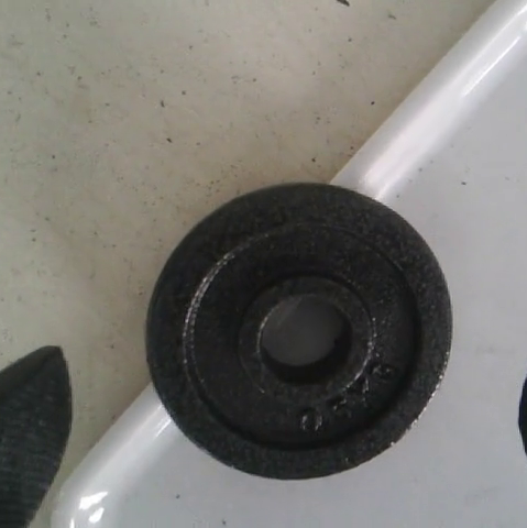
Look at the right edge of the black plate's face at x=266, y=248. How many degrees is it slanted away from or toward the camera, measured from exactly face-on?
3° away from the camera
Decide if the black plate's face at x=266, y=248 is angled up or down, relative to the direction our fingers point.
up
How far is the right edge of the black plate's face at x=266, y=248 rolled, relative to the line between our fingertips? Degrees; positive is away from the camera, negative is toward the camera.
6
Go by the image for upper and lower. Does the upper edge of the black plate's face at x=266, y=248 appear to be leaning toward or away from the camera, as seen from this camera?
toward the camera
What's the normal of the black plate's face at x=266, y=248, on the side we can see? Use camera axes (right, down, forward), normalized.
x=0.05, y=0.25, z=-0.97
